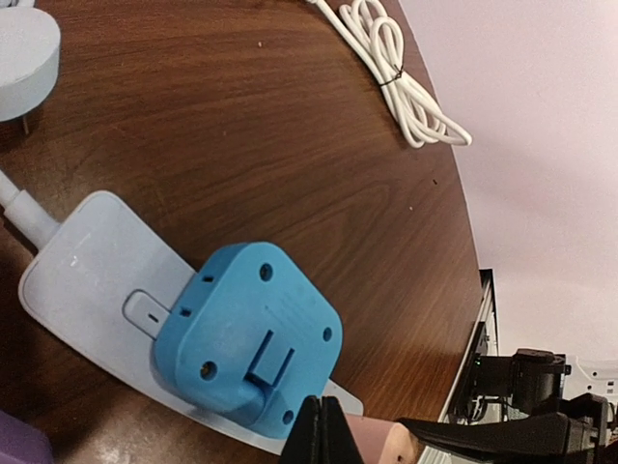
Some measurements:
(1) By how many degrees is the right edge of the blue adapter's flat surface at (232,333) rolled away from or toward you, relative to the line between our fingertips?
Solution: Away from me by 49 deg.
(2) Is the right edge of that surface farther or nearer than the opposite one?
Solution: Farther.
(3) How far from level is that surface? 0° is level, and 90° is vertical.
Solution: 1 deg.
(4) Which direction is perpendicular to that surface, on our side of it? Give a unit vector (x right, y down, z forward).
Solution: (0.73, -0.10, -0.68)
